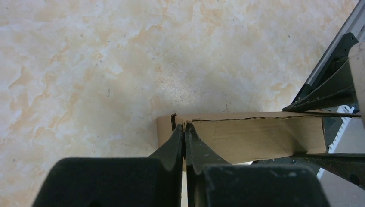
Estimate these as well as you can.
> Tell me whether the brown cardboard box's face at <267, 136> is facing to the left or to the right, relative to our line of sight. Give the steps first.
Normal (right, down, forward): (0.27, -0.09, -0.96)
Result: to the right
